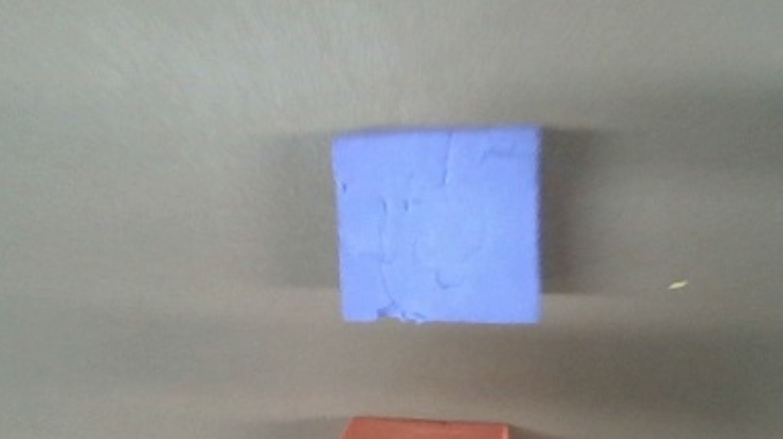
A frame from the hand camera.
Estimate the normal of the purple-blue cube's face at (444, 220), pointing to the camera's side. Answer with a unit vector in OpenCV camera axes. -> x=-0.14, y=0.17, z=-0.97
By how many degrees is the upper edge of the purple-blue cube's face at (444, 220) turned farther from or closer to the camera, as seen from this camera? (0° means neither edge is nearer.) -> 10 degrees closer to the camera
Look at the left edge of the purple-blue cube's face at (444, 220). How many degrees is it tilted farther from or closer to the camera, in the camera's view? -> 5 degrees farther from the camera
